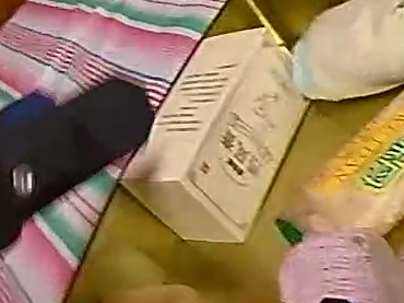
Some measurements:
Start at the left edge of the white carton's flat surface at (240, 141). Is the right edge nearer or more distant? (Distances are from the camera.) More distant
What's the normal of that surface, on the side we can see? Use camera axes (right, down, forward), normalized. [0.63, -0.03, -0.78]
